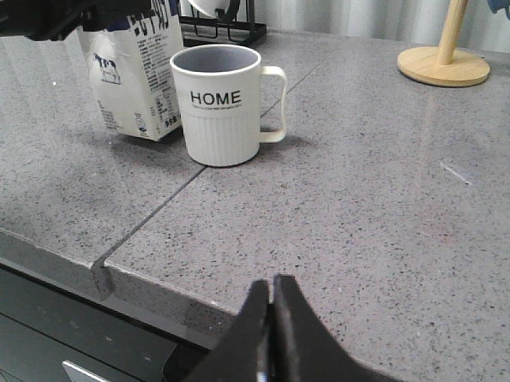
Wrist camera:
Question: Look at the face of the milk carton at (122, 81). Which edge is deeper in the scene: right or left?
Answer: left

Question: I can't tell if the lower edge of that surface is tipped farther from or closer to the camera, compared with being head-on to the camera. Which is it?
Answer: farther

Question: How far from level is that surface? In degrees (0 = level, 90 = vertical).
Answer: 89°

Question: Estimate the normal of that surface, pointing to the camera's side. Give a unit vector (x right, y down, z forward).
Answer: x=-0.53, y=0.53, z=-0.66

